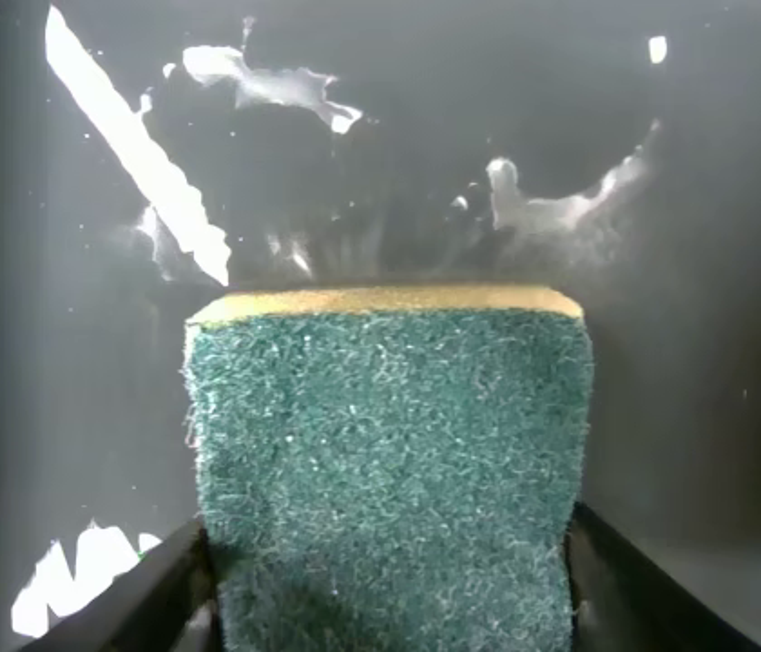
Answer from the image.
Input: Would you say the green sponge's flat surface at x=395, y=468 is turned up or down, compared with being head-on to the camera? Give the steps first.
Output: Normal (right, down, forward): (-0.04, 0.17, -0.98)
Result: down
